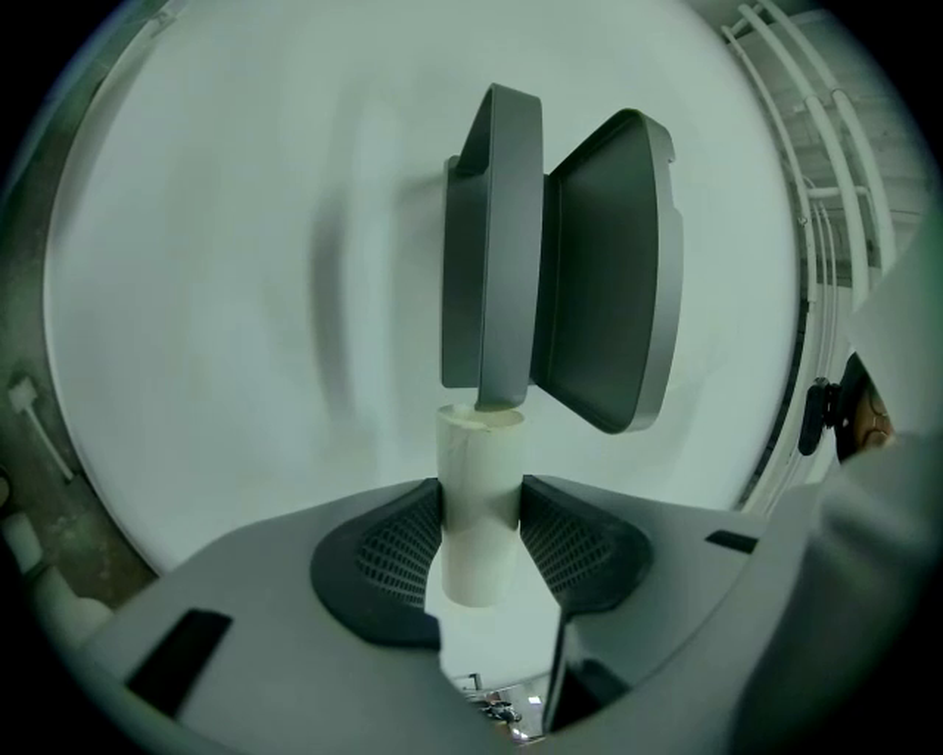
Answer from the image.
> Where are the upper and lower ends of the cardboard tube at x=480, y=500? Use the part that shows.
x=481, y=406 and x=479, y=606
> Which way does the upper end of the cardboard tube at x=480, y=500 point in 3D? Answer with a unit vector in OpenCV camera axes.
[0.00, -1.00, -0.10]
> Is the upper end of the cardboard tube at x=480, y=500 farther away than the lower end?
No.
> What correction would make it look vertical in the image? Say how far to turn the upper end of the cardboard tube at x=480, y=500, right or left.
Turn it left by 1 degree.
